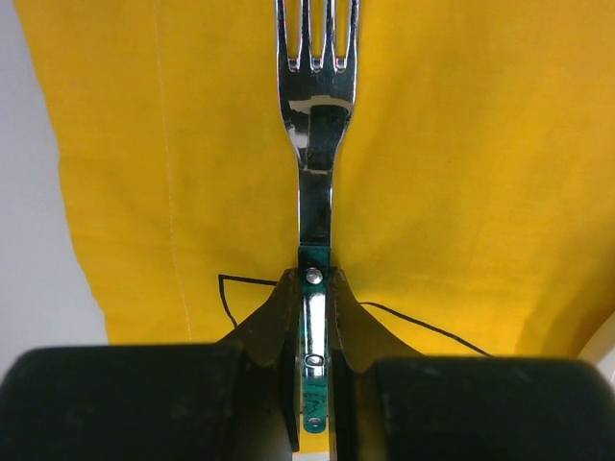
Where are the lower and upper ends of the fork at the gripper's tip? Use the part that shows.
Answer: (312, 432) and (318, 0)
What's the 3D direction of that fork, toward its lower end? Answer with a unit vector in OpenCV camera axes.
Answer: (0.00, 0.89, 0.45)
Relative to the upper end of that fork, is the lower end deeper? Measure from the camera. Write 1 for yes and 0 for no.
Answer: 1
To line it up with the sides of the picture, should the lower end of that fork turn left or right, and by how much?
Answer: Turn it 1 degree right
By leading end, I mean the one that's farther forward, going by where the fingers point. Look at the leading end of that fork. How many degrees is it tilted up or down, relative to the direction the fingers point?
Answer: 67 degrees up
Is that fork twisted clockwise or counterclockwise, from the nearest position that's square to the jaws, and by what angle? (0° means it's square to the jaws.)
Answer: 1 degree clockwise
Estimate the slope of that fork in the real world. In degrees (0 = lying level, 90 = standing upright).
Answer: 3 degrees
